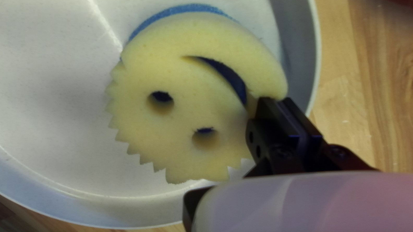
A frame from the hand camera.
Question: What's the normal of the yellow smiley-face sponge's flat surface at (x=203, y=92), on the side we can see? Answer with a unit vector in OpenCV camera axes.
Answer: [-0.04, 0.52, -0.86]

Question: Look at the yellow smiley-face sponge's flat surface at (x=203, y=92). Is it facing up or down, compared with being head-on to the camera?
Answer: Down

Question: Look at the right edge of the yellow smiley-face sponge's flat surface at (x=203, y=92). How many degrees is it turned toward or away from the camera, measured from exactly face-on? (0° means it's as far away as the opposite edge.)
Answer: Toward the camera by 3°

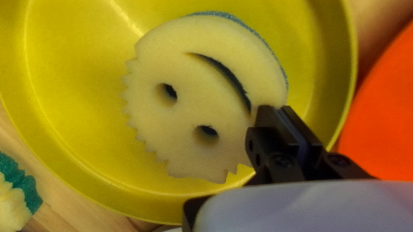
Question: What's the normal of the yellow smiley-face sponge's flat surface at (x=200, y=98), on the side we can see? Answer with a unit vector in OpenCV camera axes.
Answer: [-0.24, 0.46, -0.85]

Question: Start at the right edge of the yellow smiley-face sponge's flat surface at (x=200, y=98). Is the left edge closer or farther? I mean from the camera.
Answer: Farther

